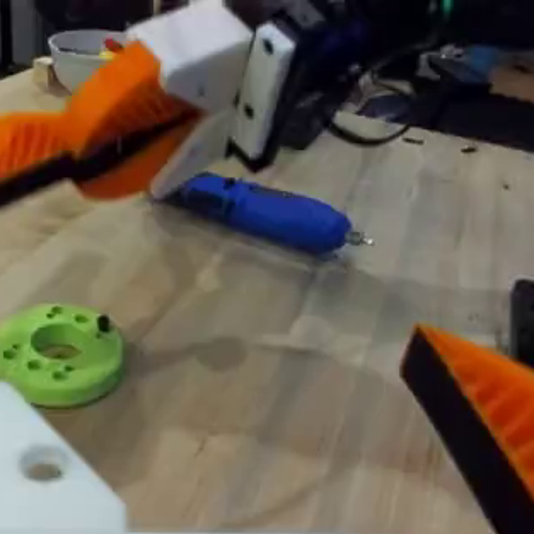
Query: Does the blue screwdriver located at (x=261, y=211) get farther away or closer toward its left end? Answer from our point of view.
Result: Farther away
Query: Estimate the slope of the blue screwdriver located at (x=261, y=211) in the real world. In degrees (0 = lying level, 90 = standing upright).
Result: 2°
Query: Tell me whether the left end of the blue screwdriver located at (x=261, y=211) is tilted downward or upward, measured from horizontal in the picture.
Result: Upward
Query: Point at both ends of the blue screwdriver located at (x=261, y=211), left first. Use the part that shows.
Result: (x=173, y=185) and (x=353, y=238)
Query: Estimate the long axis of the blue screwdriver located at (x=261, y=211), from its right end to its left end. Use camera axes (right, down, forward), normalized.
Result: x=-0.92, y=-0.32, z=0.23
